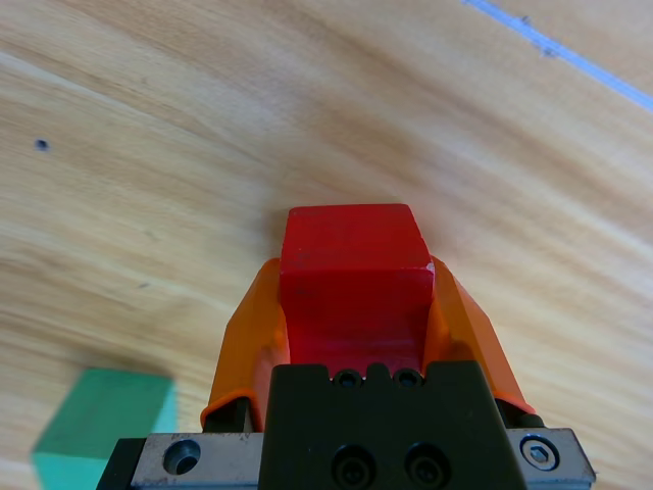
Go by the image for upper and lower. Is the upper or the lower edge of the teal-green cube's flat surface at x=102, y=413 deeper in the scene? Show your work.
Normal (right, down, forward): x=0.17, y=-0.85, z=-0.49
Result: upper

